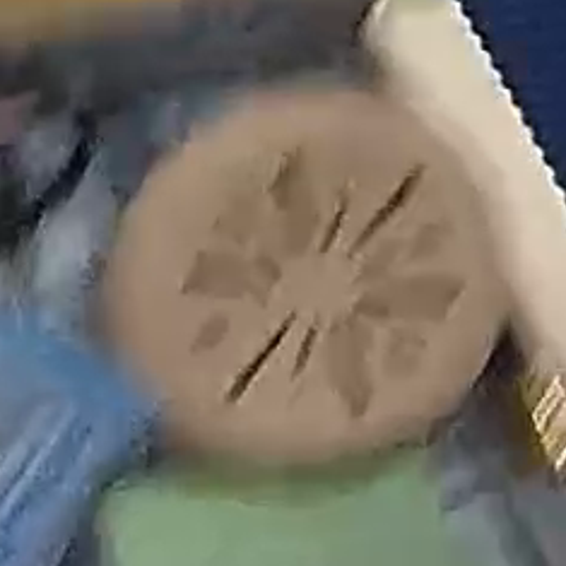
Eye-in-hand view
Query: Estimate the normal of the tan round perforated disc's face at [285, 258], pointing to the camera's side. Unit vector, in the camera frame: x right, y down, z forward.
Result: [0.25, -0.04, -0.97]
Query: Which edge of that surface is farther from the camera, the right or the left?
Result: Right.
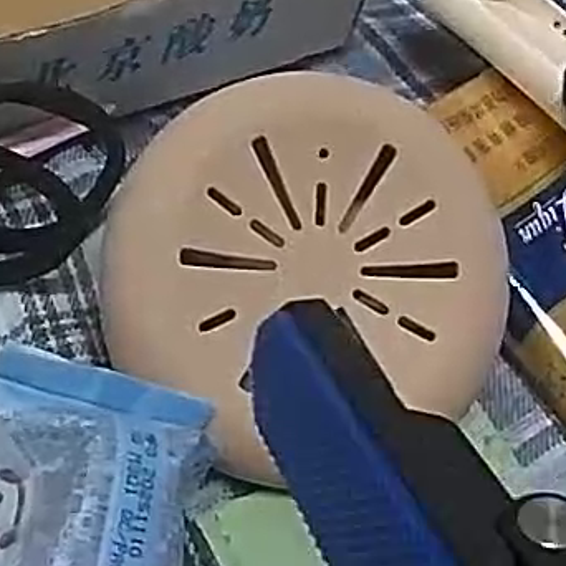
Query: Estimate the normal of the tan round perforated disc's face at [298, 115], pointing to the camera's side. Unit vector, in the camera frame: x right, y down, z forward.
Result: [0.25, -0.19, -0.95]
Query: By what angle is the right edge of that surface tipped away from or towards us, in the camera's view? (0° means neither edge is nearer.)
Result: Away by 16°.
